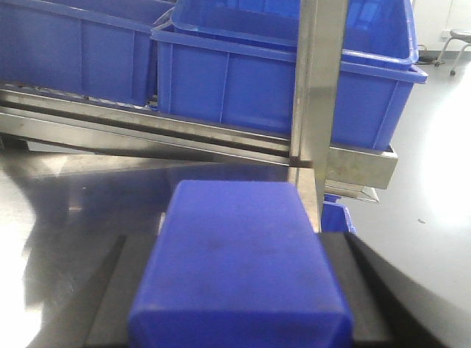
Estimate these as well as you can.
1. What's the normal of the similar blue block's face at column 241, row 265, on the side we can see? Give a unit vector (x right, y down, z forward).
(-0.03, -0.90, -0.44)
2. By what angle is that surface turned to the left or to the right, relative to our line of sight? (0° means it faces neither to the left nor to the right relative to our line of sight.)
Left by 1°.
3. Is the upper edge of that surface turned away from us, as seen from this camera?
Yes.
